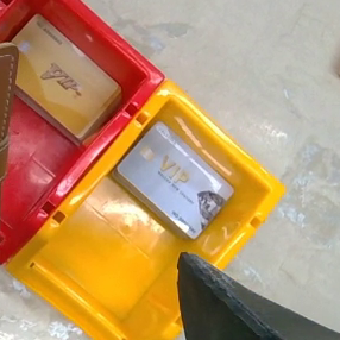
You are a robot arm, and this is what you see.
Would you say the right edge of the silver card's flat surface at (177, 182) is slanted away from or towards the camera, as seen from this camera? Away from the camera.
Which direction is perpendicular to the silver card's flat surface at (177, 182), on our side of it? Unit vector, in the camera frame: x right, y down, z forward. (0.30, -0.07, -0.95)
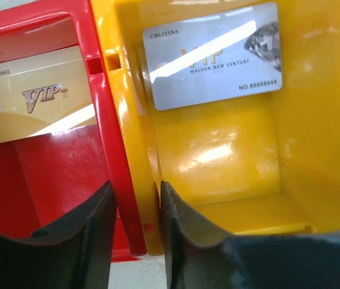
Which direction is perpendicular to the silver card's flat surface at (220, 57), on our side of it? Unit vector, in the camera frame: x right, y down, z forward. (0.02, 0.22, -0.98)
